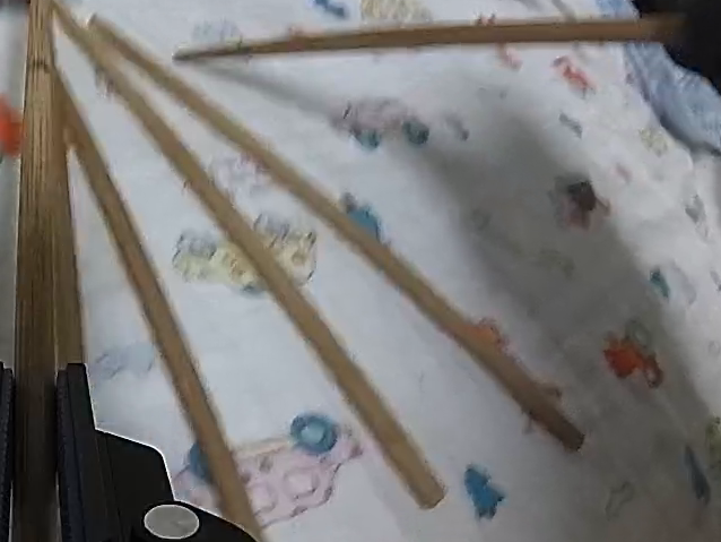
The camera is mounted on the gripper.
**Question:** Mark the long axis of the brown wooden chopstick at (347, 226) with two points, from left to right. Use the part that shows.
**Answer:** (90, 23) and (579, 448)

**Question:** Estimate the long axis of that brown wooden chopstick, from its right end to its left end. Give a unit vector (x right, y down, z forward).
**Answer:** (-0.76, -0.64, -0.09)

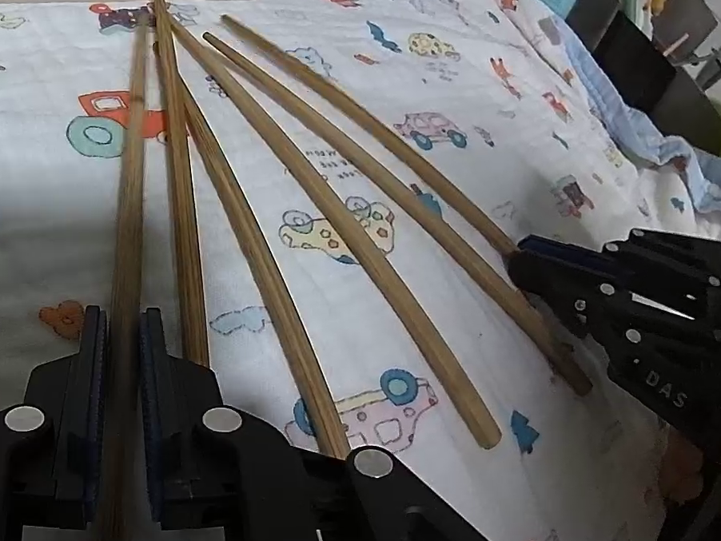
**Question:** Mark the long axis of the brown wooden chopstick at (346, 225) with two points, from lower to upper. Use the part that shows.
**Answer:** (492, 447) and (170, 21)

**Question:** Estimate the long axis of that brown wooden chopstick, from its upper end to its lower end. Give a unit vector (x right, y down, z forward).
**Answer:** (0.60, 0.79, -0.14)

